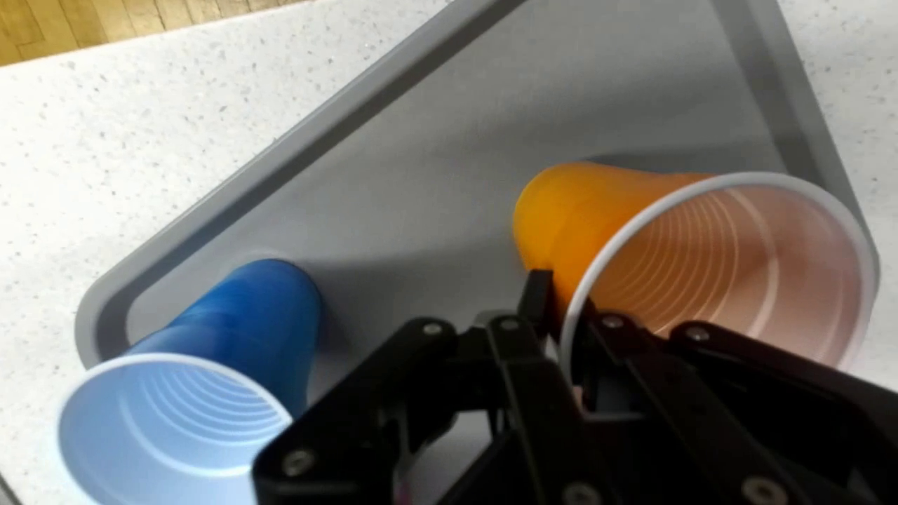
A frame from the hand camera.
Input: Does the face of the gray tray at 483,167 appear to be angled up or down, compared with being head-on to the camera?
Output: down
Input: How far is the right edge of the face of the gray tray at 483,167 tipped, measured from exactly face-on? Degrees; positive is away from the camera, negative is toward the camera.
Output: 7
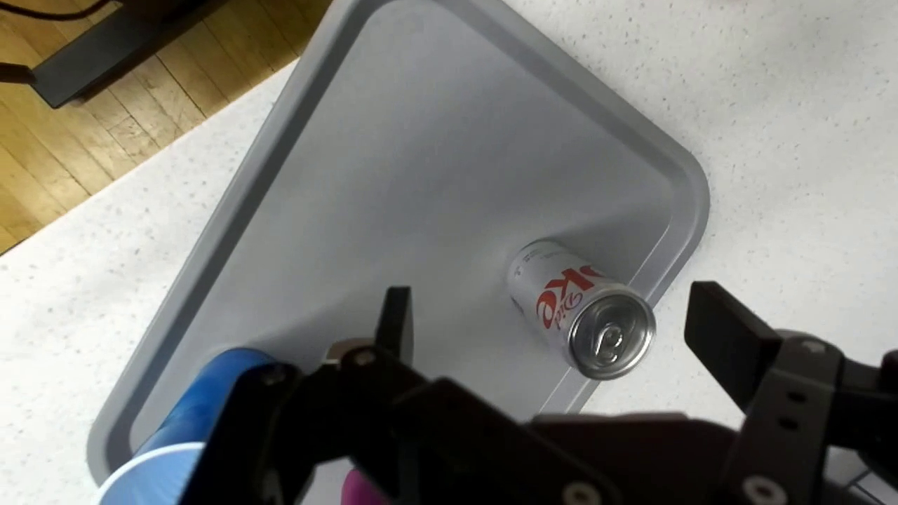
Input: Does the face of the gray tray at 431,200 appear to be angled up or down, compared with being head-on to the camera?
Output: down
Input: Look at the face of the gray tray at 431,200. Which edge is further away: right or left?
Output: the right edge
